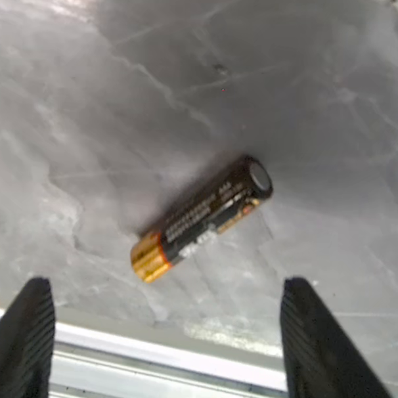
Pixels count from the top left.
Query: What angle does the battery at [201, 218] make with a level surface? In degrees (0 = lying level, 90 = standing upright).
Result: 2 deg.
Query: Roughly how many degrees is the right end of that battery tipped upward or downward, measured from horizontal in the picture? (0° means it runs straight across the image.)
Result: 38 deg up.
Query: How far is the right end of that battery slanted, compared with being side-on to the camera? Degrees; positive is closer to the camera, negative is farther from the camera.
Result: 34
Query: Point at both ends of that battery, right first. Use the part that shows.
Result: [264, 169] and [134, 270]
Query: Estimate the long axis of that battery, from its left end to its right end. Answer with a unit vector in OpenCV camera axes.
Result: [0.69, -0.50, -0.52]
